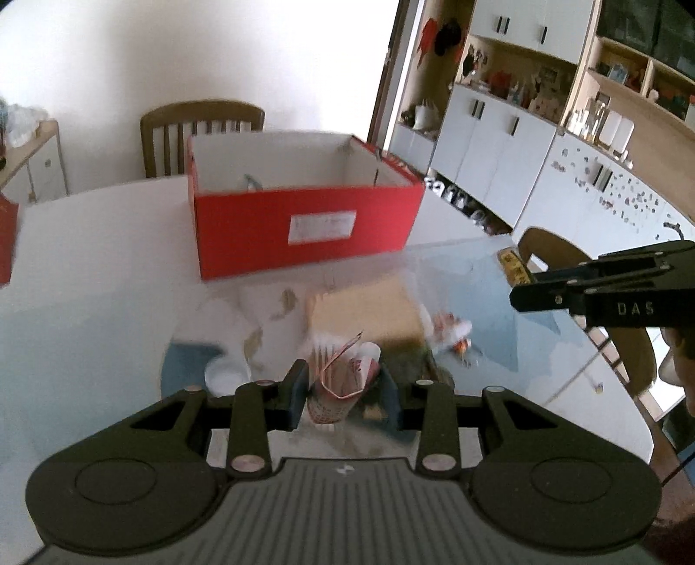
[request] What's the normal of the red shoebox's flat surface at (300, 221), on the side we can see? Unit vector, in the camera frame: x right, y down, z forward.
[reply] x=0.42, y=0.69, z=-0.59
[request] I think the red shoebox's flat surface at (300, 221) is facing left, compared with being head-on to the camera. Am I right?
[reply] No
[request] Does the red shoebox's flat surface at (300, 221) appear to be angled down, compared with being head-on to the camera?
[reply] Yes
